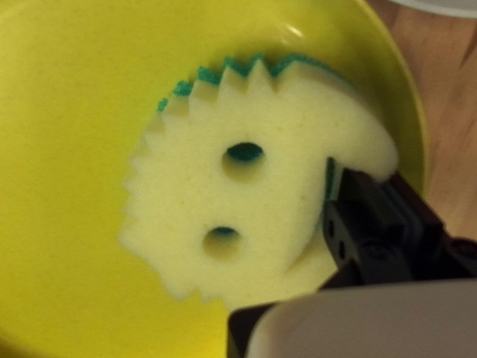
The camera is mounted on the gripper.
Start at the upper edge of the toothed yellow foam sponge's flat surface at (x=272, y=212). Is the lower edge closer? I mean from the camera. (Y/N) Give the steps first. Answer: Normal (right, down, forward): (0.06, 0.36, -0.93)
Result: N
